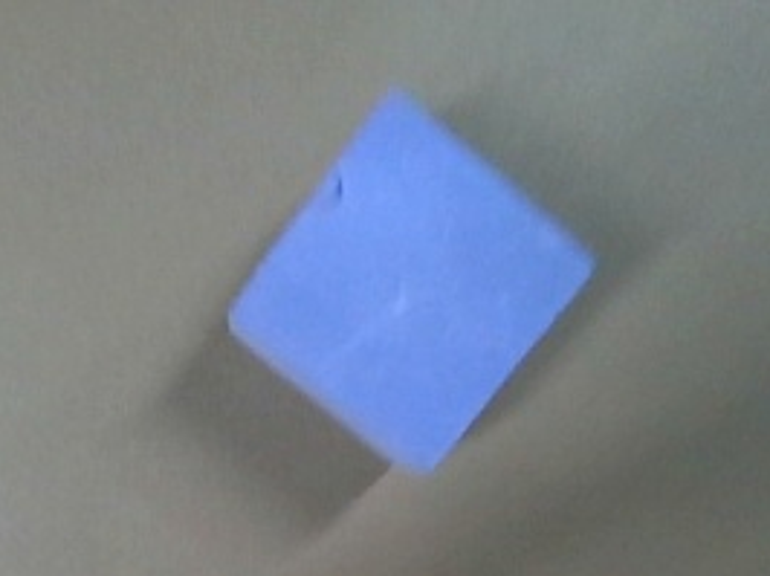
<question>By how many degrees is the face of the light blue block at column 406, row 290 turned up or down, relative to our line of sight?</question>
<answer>up by 5°</answer>
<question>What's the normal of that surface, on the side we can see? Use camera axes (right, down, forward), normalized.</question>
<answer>[0.12, -0.10, -0.99]</answer>
